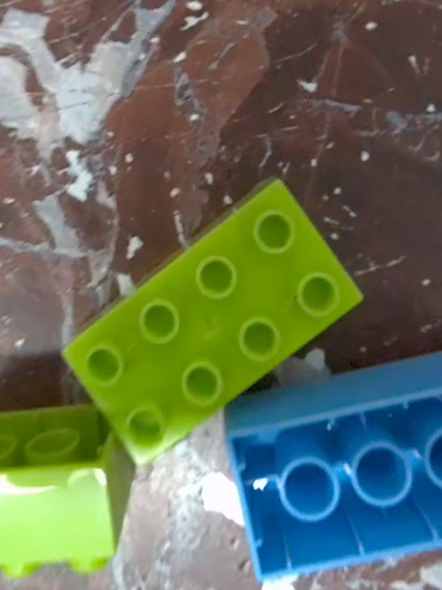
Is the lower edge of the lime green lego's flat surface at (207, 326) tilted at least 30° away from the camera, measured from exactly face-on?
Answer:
no
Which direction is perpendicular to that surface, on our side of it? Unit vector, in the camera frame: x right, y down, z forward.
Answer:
x=0.05, y=0.21, z=-0.98
